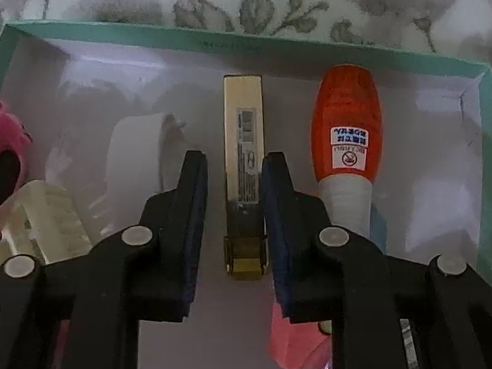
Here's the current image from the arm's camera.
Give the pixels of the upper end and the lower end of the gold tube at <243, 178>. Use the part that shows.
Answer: <242, 75> and <244, 280>
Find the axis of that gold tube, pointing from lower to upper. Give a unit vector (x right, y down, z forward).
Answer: [-0.01, -1.00, 0.08]
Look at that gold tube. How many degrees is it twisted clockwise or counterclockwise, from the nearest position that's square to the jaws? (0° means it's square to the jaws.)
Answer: 0 deg
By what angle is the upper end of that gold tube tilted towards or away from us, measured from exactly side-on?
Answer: away by 6 deg
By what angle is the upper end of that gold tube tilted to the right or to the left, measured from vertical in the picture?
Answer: left by 1 deg
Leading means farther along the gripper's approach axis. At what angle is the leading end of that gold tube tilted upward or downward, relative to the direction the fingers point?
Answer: up by 52 deg
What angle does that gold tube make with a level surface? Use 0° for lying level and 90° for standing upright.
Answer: 1 deg
